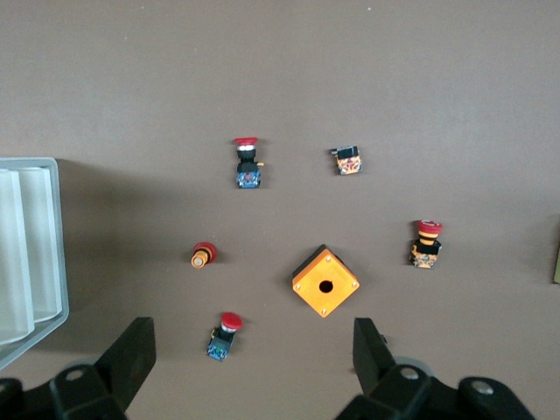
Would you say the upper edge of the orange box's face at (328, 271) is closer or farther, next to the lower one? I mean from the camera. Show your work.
Normal (right, down, forward): x=-0.03, y=0.18, z=-0.98
Result: closer

